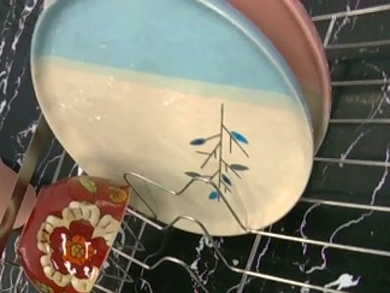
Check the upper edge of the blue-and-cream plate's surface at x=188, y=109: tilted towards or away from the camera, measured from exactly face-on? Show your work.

Normal (right, down, forward): (-0.43, 0.64, -0.63)
Result: Towards

